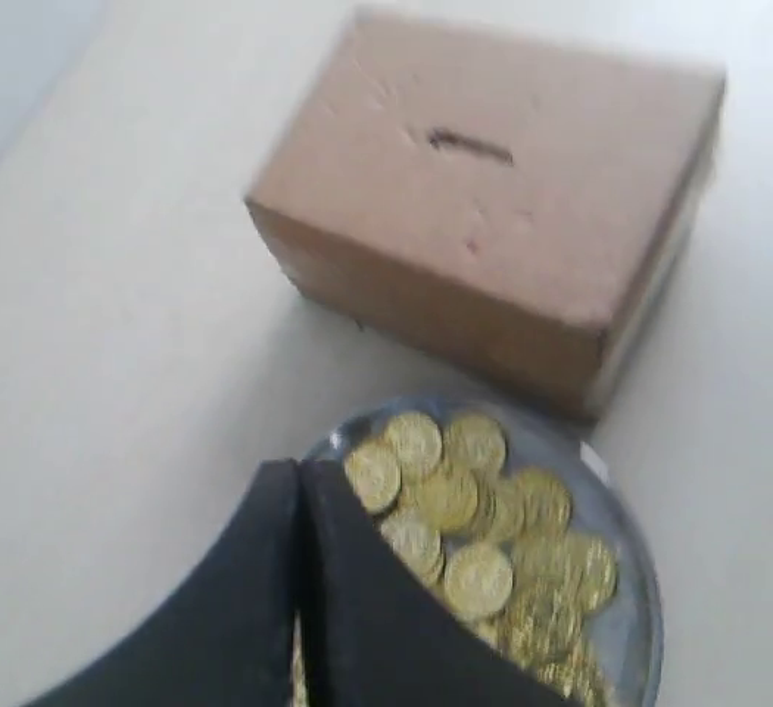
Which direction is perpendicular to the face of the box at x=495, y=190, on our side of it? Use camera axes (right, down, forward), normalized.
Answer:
x=-0.25, y=-0.39, z=-0.89
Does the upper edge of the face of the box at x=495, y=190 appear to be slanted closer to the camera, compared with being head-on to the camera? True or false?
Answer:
false
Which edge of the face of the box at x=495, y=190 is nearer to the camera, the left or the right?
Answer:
right
